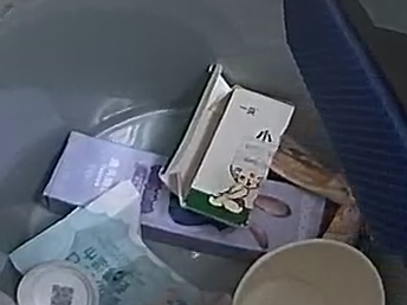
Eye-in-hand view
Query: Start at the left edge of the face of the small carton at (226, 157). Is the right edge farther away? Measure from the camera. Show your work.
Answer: Normal (right, down, forward): [0.13, -0.38, -0.92]
Result: Yes.
